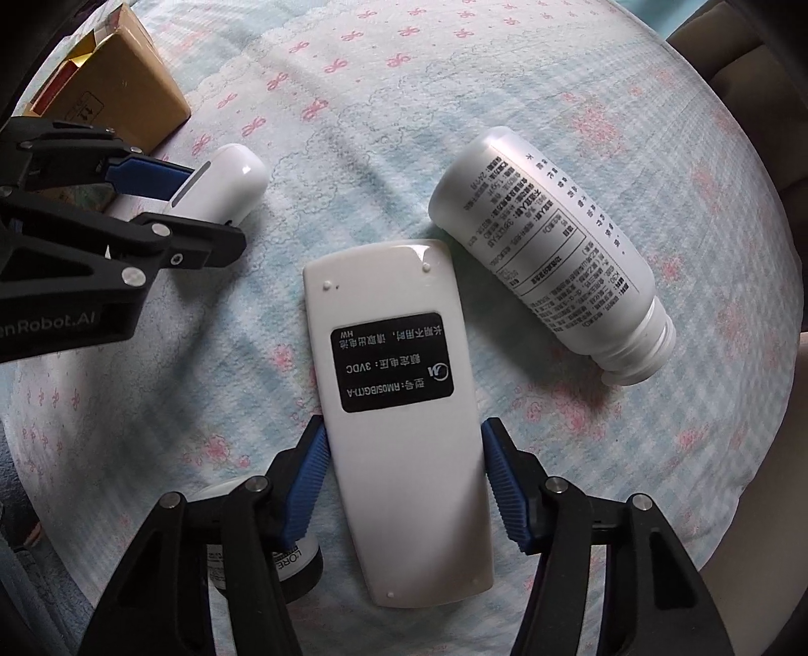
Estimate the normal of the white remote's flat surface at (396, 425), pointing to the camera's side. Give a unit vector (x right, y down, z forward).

(-0.03, -0.11, -0.99)

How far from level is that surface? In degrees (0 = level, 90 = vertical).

2°.

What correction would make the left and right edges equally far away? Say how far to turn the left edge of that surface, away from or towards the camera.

Turn it towards the camera by 3°.

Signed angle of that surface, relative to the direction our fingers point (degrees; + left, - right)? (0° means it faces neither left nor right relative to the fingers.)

2

